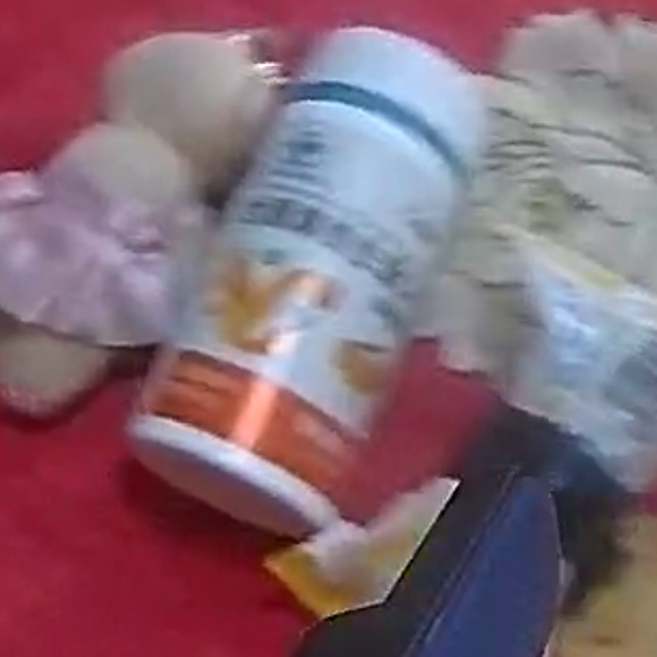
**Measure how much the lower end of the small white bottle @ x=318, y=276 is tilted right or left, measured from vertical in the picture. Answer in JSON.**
{"direction": "left", "degrees": 22}

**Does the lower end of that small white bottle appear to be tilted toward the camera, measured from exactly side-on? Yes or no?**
yes

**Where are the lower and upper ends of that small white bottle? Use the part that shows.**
x=230, y=514 and x=419, y=42

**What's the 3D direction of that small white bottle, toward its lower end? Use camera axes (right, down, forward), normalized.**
x=-0.36, y=0.88, z=-0.32

